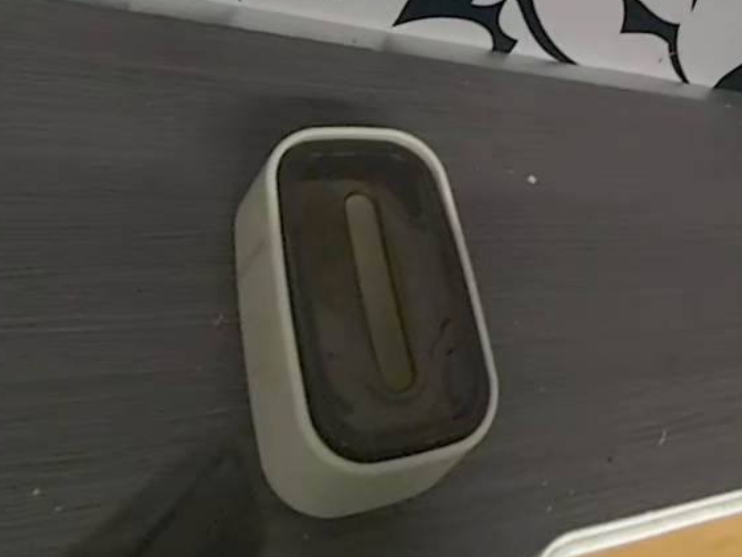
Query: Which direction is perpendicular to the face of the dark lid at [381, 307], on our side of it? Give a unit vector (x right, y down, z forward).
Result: [0.37, -0.47, -0.80]
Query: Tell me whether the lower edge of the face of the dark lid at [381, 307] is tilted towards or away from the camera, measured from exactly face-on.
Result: Towards the camera.
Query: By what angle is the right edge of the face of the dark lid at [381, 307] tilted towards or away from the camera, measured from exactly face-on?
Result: Away from the camera by 25 deg.
